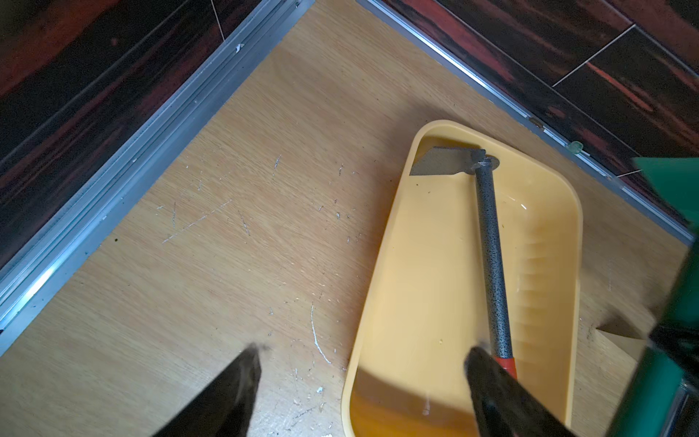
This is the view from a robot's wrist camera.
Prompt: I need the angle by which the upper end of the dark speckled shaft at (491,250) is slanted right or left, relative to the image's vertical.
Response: Left by 6 deg

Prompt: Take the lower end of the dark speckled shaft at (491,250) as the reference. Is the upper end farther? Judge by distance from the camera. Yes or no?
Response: Yes

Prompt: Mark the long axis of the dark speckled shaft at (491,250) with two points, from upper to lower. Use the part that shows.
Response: (481,153) and (502,357)

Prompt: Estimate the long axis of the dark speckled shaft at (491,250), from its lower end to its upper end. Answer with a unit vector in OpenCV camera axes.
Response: x=0.03, y=-0.97, z=0.25

